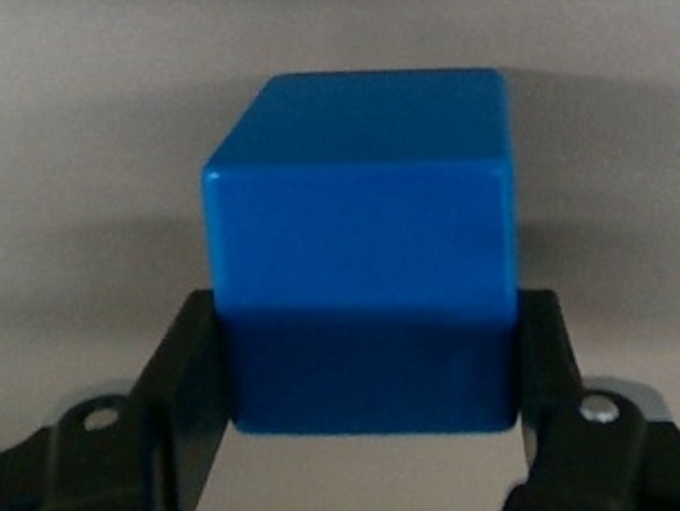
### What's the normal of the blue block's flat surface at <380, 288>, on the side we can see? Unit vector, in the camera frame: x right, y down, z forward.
x=-0.17, y=0.41, z=-0.90

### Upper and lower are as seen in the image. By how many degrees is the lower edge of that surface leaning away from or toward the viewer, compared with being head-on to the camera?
away by 27°

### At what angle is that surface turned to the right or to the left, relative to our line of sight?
left by 8°

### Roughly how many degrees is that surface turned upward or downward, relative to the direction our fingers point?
down by 2°

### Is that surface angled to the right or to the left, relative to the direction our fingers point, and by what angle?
left by 5°

